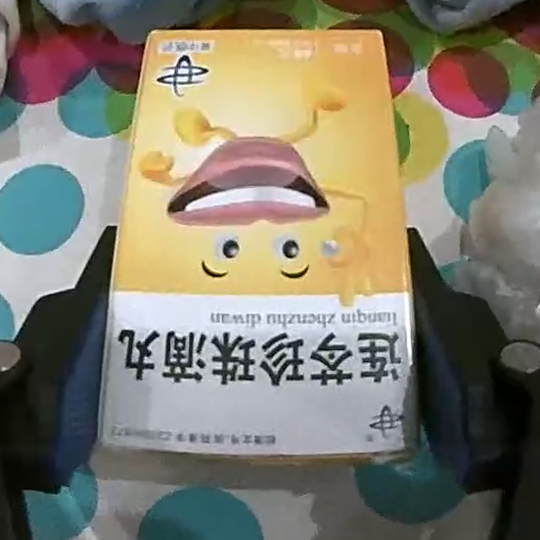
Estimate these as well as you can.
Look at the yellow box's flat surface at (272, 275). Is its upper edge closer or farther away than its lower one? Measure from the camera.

farther away

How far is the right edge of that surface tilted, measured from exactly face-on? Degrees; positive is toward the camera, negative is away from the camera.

1

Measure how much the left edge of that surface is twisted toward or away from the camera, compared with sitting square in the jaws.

away by 3°

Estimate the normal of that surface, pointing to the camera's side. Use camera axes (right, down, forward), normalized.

[-0.02, -0.32, -0.95]

